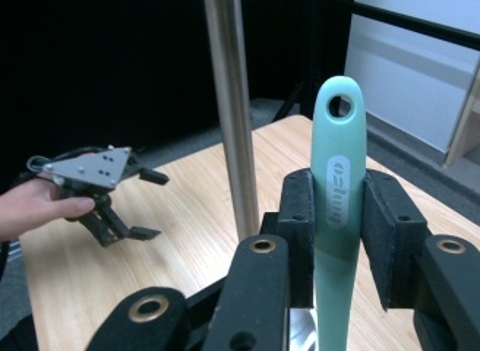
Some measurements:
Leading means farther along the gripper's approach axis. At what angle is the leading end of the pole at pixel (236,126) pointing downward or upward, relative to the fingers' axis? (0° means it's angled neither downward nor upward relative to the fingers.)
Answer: Down by 65 degrees
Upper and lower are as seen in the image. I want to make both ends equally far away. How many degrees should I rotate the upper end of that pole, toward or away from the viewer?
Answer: Turn it away from the viewer by 39 degrees
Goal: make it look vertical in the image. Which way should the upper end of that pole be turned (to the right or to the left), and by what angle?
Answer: Turn it right by 6 degrees
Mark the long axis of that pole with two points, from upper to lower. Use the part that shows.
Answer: (223,0) and (249,239)
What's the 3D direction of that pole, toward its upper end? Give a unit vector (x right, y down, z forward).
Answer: (-0.09, -0.73, -0.68)
